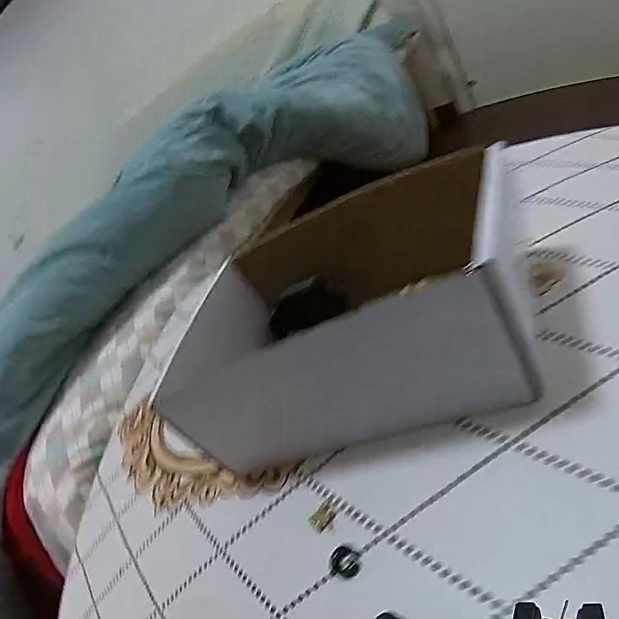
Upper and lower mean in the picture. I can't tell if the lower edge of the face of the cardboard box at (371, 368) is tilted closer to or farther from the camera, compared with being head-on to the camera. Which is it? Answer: Farther from the camera
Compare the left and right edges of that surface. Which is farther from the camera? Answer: The left edge
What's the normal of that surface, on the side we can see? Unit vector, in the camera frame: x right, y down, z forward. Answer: [-0.23, 0.64, -0.73]
